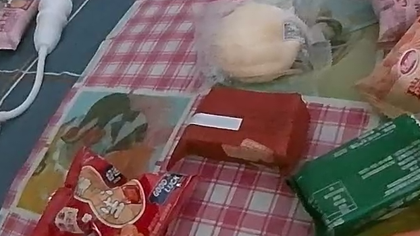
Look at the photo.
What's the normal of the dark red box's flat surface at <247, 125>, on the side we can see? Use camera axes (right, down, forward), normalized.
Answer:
[-0.31, -0.59, -0.74]
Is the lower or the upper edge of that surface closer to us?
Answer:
The lower edge.
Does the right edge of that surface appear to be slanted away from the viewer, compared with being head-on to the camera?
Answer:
No.
